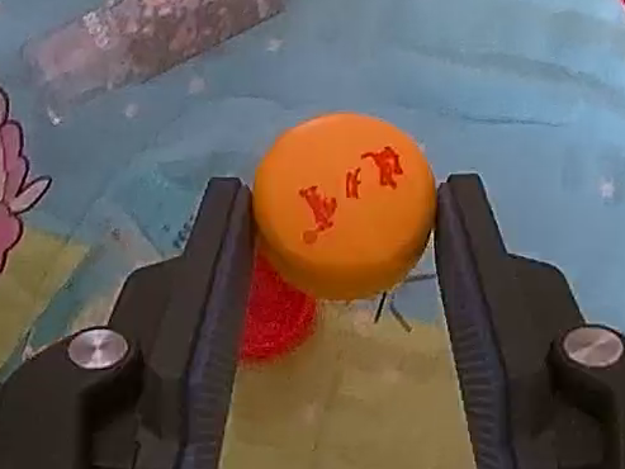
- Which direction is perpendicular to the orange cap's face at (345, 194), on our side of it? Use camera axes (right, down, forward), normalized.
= x=-0.02, y=-0.30, z=-0.95
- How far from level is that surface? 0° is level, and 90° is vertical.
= 9 degrees.
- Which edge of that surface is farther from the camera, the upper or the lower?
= The upper edge.
